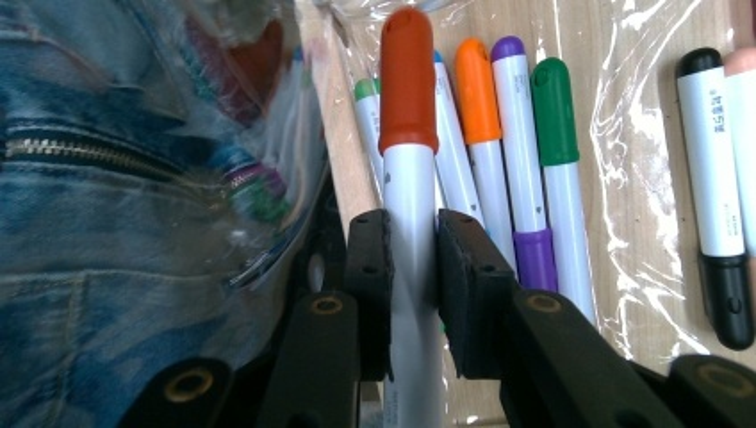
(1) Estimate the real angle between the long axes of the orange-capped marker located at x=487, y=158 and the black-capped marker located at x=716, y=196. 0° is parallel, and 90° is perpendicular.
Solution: 1°
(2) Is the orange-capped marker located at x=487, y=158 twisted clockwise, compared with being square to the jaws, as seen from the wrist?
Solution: no
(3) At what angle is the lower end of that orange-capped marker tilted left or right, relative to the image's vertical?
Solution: 10° right
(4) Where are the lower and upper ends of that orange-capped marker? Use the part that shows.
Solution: x=506, y=272 and x=467, y=39
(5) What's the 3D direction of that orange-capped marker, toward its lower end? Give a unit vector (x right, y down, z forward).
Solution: [0.20, 0.97, 0.12]
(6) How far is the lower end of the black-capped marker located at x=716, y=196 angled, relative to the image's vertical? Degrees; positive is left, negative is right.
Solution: -7
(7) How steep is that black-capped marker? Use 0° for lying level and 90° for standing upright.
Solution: 1°
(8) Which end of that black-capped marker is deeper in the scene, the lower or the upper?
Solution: lower
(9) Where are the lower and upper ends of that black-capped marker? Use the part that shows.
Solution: x=735, y=349 and x=698, y=48
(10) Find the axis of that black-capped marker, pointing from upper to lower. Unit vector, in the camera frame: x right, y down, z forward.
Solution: [0.22, 0.97, 0.12]
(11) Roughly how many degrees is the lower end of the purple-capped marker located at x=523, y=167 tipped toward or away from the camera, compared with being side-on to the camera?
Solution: 2° away
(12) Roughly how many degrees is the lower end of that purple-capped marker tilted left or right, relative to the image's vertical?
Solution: 8° right
